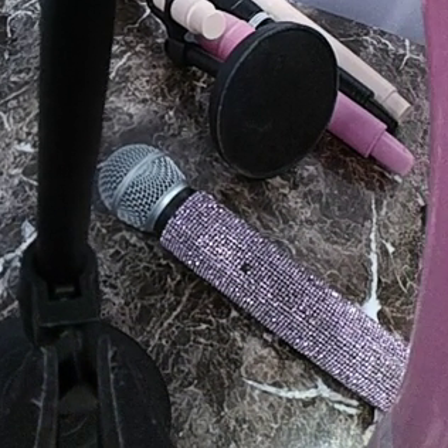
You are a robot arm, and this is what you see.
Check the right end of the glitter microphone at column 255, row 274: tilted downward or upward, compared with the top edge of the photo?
Downward

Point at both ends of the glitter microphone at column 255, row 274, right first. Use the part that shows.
column 405, row 389 and column 105, row 159

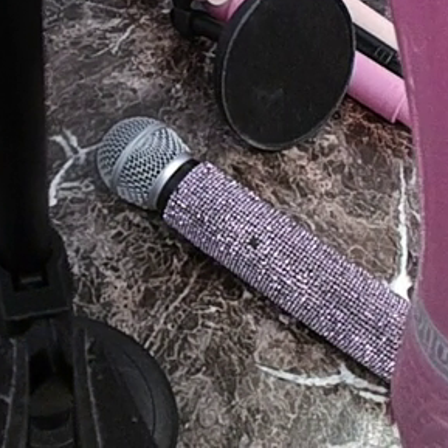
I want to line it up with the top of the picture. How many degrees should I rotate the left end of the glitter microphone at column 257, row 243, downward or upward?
Turn it downward by 35 degrees

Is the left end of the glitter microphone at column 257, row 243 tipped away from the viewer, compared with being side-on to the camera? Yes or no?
Yes

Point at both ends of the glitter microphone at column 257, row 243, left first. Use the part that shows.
column 105, row 136 and column 409, row 350

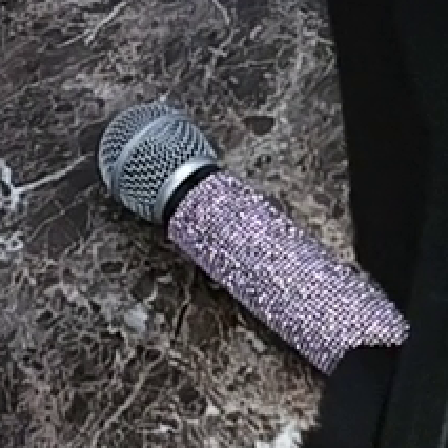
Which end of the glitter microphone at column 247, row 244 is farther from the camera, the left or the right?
The left end

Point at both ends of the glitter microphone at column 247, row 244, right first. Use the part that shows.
column 387, row 361 and column 113, row 119

